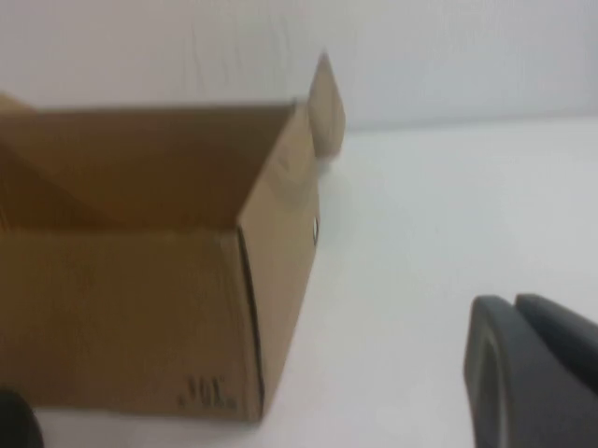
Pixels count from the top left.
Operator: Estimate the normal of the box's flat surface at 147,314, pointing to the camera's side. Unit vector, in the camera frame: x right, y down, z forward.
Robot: [-0.20, 0.49, -0.85]
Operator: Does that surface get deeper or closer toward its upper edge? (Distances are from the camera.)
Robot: closer
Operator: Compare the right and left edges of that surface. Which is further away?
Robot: the left edge
